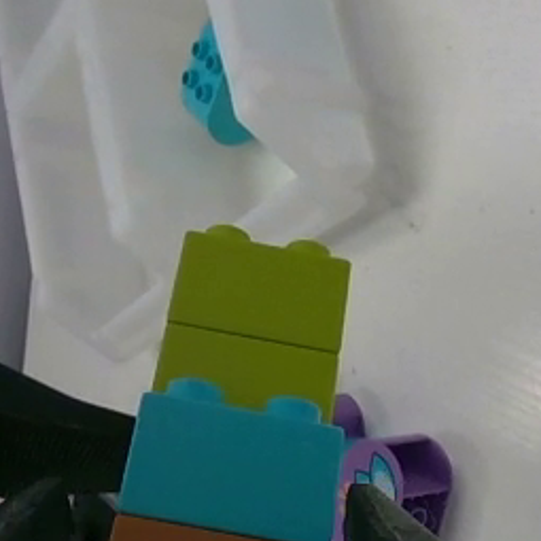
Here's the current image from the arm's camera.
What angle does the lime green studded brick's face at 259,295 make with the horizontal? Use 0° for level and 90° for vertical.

66 deg

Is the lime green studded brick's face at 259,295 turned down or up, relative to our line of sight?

up

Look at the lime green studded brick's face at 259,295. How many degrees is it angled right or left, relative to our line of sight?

9 deg right

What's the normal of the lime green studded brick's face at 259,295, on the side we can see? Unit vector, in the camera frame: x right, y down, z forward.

(0.16, -0.50, -0.85)

